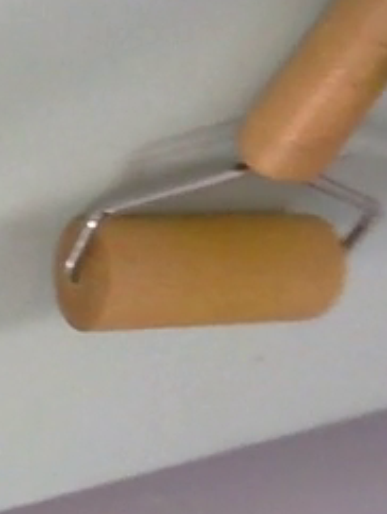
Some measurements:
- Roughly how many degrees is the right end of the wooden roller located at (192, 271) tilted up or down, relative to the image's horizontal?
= up by 3°
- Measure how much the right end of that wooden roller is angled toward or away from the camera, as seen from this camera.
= away by 35°
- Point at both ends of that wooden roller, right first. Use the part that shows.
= (346, 264) and (55, 278)
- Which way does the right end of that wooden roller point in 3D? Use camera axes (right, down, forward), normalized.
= x=0.83, y=-0.03, z=0.56
